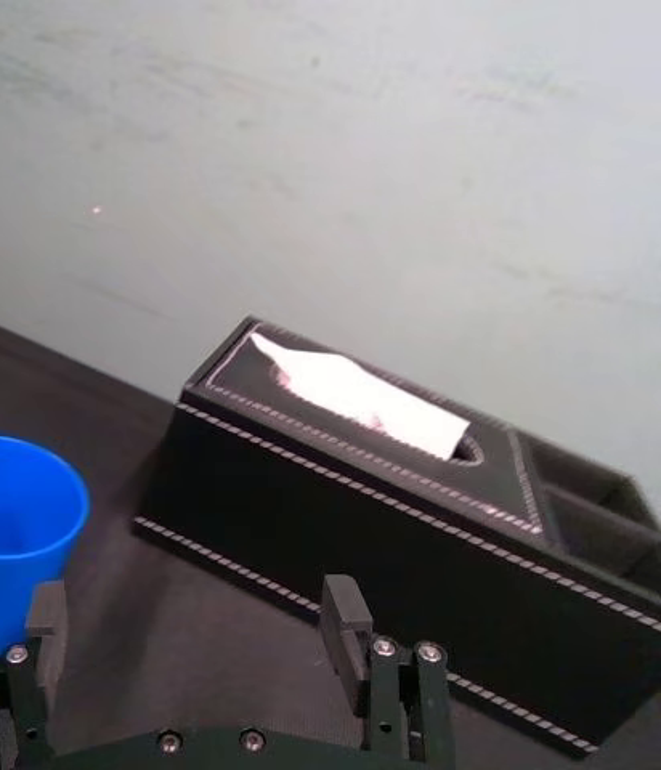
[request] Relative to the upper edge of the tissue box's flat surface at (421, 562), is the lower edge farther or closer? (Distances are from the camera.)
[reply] farther
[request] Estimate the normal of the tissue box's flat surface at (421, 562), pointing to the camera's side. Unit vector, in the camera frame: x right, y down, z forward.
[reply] (-0.13, 0.37, -0.92)
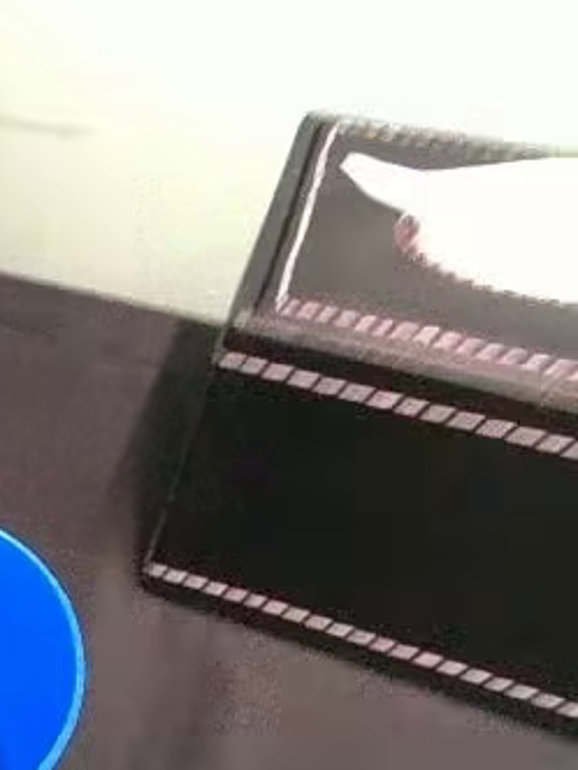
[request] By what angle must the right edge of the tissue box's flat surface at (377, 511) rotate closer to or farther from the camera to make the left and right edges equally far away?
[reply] turn it farther from the camera by 6 degrees
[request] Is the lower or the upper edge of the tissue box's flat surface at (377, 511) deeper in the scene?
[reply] the lower edge
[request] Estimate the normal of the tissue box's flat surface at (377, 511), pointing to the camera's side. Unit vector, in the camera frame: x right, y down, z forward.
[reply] (-0.13, 0.56, -0.82)
